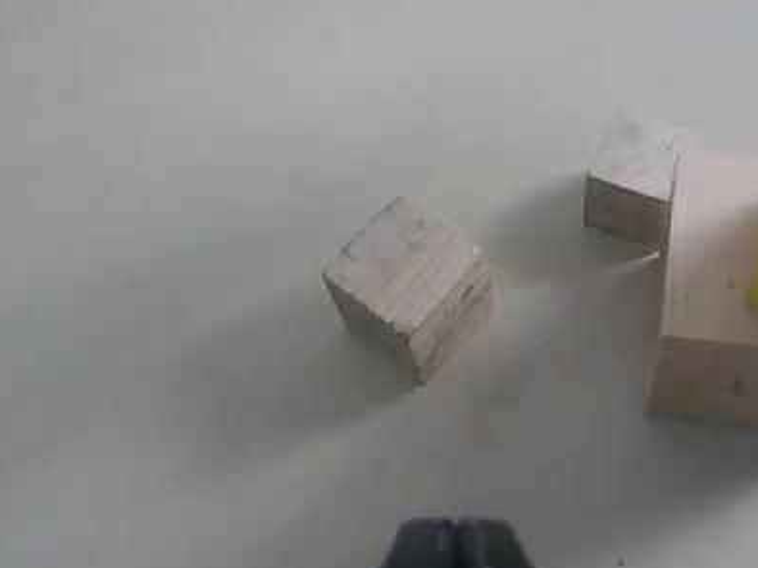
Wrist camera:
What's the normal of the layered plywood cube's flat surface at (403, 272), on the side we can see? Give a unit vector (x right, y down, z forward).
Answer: (-0.16, -0.49, -0.86)
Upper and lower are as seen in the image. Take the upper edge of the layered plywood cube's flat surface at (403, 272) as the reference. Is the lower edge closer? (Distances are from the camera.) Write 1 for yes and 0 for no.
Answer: 1
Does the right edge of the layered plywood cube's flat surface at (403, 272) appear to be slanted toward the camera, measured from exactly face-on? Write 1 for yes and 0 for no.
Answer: 1
